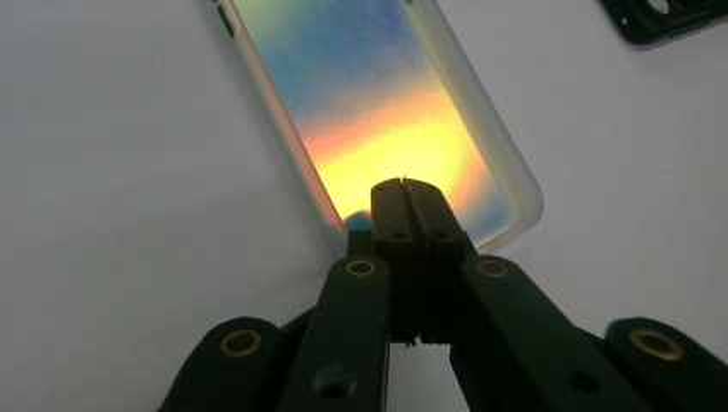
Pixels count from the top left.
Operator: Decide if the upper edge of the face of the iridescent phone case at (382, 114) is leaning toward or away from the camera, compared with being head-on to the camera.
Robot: Away from the camera
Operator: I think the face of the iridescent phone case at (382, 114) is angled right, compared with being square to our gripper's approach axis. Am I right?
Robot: Yep
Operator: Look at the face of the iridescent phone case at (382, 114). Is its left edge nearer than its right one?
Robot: Yep
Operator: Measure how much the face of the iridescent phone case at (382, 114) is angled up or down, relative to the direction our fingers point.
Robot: Up by 32 deg
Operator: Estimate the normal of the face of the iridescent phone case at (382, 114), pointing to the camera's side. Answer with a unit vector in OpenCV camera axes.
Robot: [0.28, -0.24, -0.93]
